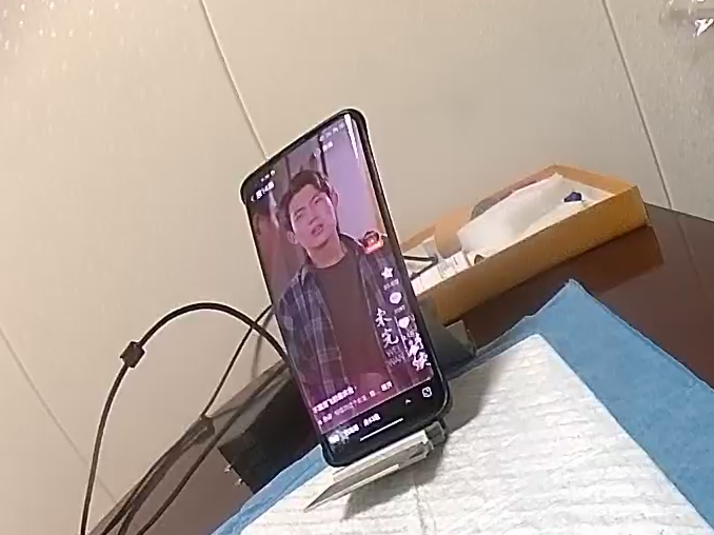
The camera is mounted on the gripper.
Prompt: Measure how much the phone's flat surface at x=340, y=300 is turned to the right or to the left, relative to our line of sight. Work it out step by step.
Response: Normal (right, down, forward): (-0.50, -0.04, -0.86)
Result: 31 degrees left

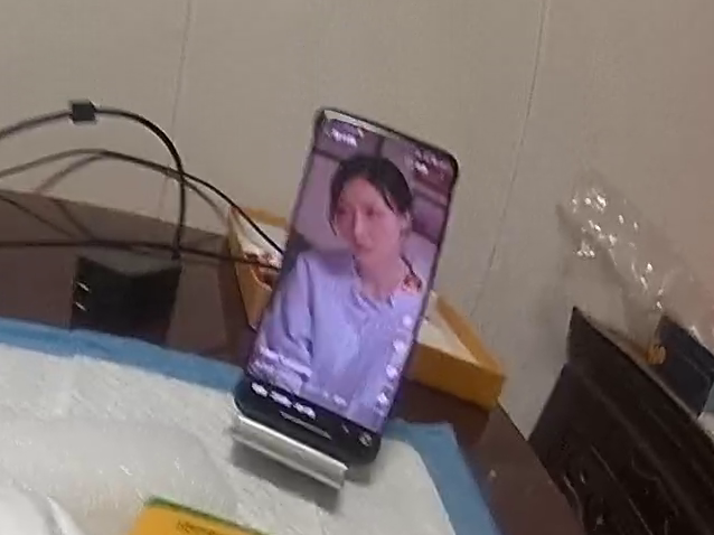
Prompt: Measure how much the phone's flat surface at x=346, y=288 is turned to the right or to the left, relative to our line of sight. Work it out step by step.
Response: Normal (right, down, forward): (0.06, -0.20, -0.98)
Result: 2 degrees right

